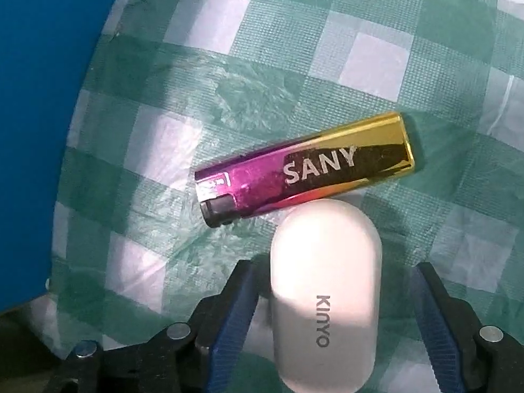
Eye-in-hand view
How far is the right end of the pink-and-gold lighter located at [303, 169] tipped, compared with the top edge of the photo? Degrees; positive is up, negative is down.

16

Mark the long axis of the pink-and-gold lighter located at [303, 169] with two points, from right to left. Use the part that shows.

[409, 139] and [198, 201]

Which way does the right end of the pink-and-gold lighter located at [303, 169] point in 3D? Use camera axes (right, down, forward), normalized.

[0.93, -0.27, -0.25]

